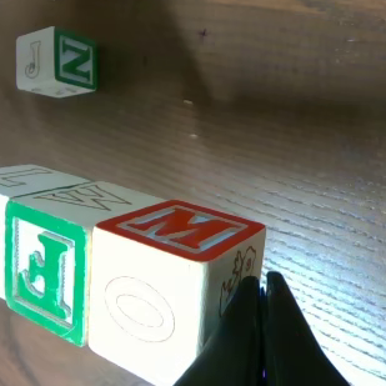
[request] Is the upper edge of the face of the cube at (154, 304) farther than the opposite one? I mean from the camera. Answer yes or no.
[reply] no
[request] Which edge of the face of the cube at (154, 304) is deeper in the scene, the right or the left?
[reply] the left edge
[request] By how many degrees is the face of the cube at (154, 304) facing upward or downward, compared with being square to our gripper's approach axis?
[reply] upward by 20 degrees
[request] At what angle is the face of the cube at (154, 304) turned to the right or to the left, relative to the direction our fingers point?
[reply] to the left by 25 degrees
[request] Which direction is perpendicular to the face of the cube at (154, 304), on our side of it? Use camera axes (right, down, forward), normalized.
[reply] [-0.52, 0.14, -0.84]
